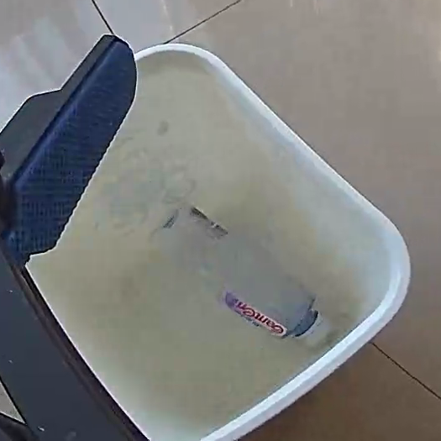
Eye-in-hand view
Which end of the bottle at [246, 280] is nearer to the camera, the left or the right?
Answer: the right end
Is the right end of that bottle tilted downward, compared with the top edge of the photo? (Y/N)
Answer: Y
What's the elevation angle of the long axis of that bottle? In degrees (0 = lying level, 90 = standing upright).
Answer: 9°
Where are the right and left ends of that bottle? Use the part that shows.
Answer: [327, 339] and [170, 214]
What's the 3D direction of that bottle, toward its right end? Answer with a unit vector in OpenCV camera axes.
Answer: (0.66, 0.59, -0.47)
